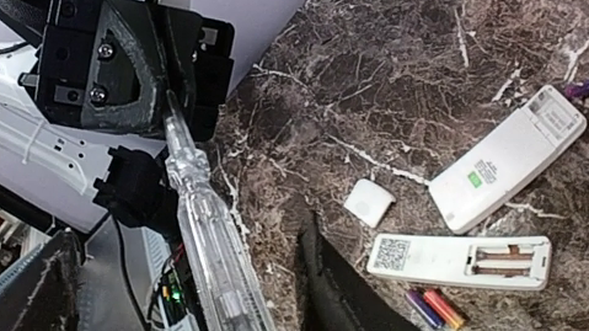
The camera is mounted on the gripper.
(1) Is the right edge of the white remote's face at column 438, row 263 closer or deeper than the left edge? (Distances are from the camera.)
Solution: closer
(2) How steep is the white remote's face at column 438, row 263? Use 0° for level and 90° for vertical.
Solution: 1°
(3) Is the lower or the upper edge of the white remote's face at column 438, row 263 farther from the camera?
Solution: the upper edge
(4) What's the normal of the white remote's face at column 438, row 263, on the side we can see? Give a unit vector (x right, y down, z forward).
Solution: x=-0.61, y=-0.44, z=-0.66
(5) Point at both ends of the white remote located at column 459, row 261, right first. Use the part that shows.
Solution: column 550, row 261 and column 369, row 255
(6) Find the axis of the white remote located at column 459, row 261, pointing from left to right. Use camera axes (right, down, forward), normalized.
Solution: x=0.79, y=0.01, z=-0.62
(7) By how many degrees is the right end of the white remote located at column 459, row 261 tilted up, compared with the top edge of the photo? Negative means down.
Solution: -2
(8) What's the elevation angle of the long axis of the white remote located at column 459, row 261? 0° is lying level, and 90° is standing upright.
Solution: 5°
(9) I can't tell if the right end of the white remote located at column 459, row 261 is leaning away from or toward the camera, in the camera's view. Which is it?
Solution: toward the camera
